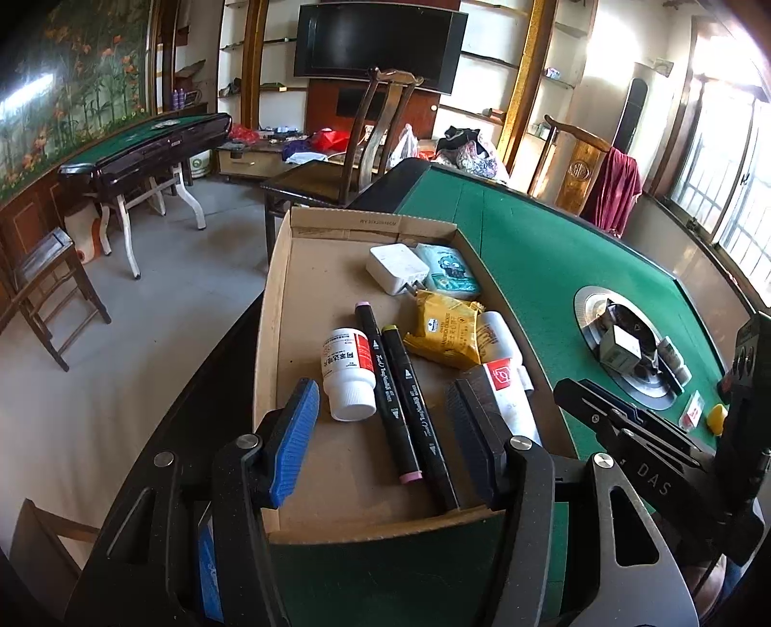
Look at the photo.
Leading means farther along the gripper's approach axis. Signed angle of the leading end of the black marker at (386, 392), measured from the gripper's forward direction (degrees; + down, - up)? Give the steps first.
Ends: upper (364, 301); lower (410, 482)
Axis, lower to upper (right, down, forward): [-0.22, -0.75, 0.62]
Fingers: [-0.02, -0.26, 0.97]
Result: -35
